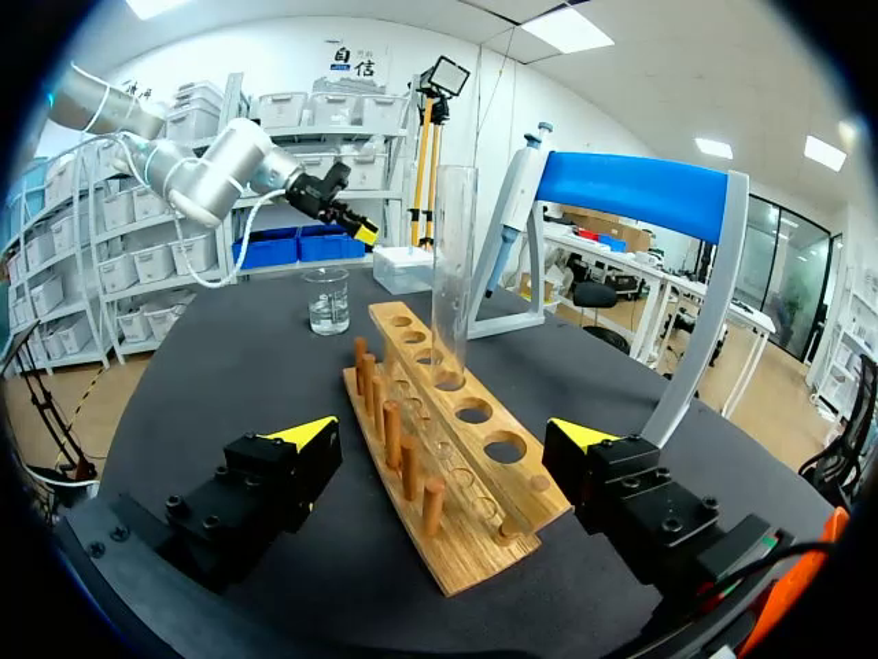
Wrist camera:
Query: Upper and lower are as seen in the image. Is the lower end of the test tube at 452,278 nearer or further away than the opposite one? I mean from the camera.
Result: further away
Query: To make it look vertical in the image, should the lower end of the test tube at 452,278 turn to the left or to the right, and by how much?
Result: turn it right by 1 degree
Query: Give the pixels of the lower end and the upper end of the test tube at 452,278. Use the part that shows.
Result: 451,390 and 453,166
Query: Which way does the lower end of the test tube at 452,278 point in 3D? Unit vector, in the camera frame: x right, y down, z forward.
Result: (0.00, 0.90, 0.44)
